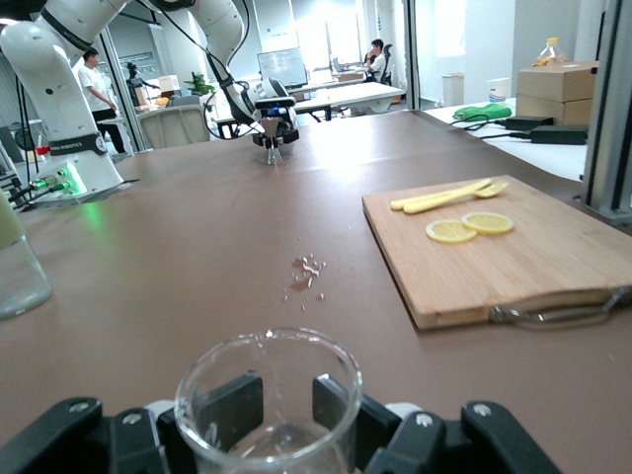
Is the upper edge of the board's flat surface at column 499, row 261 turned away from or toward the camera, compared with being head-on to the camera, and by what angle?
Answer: 62° away from the camera
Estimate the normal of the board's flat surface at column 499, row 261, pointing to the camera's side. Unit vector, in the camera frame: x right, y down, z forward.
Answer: x=-0.14, y=-0.90, z=-0.40
